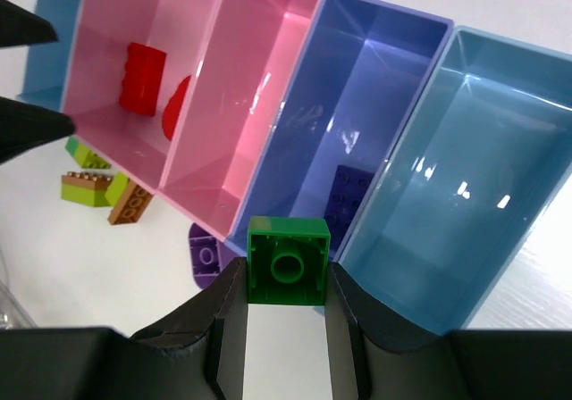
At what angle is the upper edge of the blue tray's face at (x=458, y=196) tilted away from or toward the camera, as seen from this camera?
toward by 2°

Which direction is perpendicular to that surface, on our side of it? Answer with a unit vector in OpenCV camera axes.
x=-0.50, y=0.04, z=-0.86

